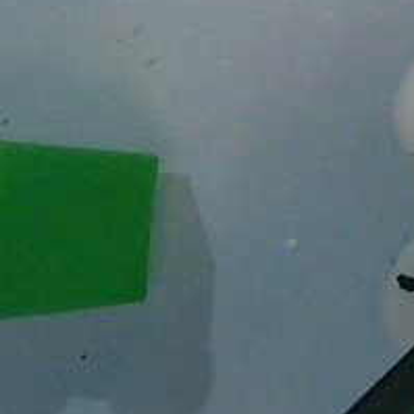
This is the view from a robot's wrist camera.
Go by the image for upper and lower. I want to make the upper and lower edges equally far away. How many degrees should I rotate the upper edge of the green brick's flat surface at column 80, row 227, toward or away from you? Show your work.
Normal (right, down, forward): x=0.82, y=0.02, z=-0.58
Result: turn it 3° away from me
